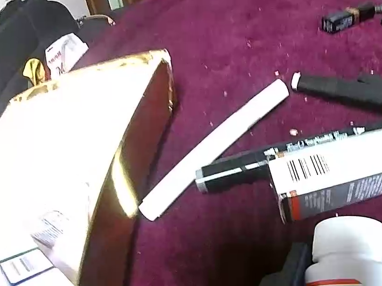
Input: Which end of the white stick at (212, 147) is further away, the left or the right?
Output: The right end.
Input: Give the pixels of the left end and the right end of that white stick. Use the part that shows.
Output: (143, 216) and (287, 85)
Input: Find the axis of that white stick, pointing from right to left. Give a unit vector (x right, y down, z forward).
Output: x=-0.75, y=0.64, z=-0.18
